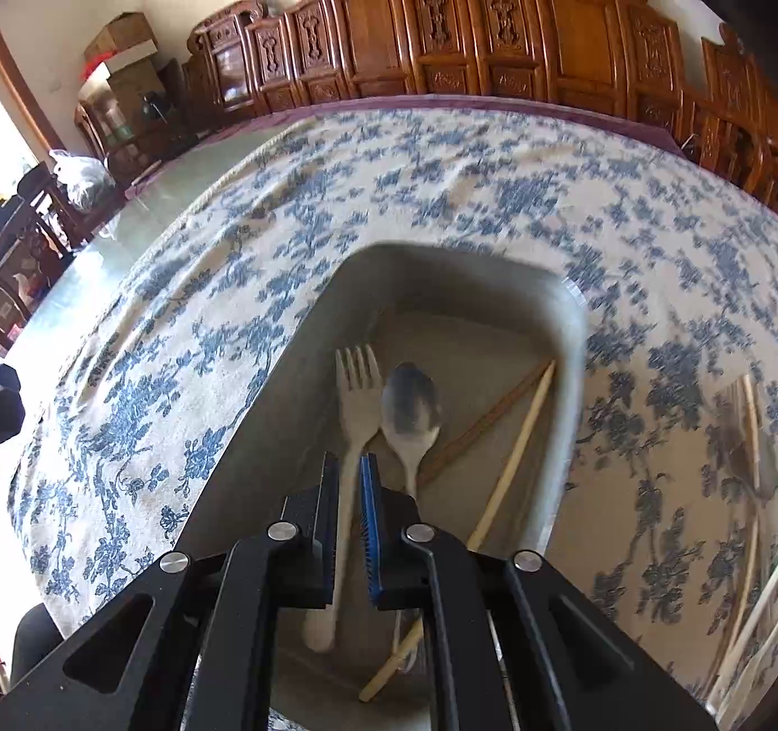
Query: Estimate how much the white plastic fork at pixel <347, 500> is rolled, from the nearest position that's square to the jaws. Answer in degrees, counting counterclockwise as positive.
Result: -11
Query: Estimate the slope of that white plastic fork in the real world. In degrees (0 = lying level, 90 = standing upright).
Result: 4°
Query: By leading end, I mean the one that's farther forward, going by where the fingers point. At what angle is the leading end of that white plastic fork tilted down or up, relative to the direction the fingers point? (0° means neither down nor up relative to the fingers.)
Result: up by 50°
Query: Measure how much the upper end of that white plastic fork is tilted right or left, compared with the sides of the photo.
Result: right by 9°
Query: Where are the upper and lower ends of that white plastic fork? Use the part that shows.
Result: <369, 345> and <323, 653>
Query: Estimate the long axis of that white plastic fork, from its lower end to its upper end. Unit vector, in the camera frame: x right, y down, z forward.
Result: [0.09, -0.88, 0.47]
